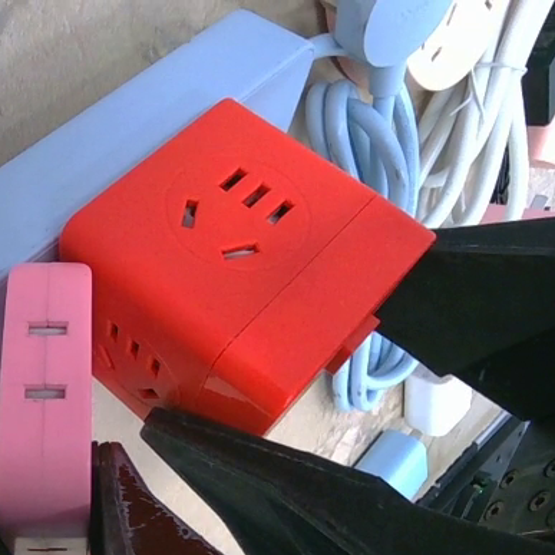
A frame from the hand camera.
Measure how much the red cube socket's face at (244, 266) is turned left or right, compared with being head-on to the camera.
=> 15° right
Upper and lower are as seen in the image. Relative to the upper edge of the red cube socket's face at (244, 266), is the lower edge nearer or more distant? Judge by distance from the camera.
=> nearer
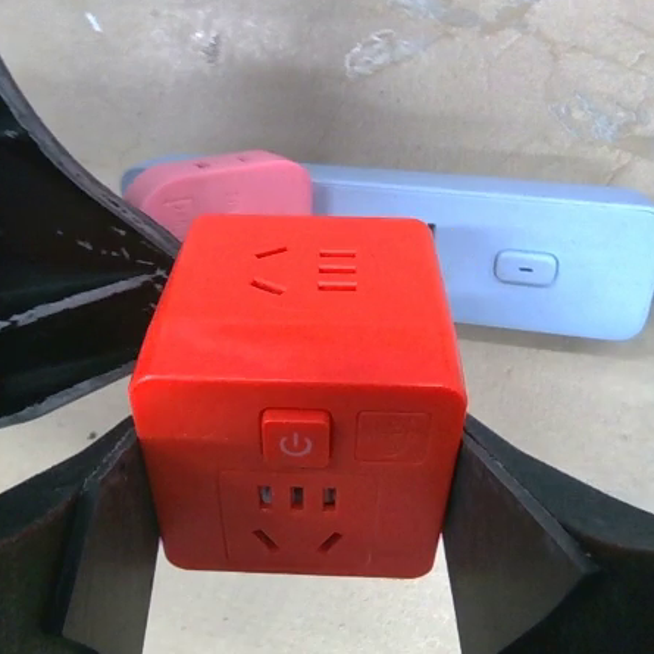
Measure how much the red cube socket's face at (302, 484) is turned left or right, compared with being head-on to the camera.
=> 4° left
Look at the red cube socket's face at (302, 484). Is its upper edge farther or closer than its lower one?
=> closer
